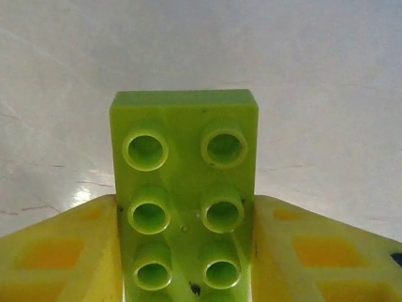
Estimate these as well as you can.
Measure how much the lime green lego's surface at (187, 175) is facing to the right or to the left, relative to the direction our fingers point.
1° right
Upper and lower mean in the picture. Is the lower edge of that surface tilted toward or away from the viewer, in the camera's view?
Away
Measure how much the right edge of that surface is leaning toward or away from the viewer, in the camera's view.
2° away
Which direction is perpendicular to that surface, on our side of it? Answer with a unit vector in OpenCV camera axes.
(0.06, 0.40, -0.92)
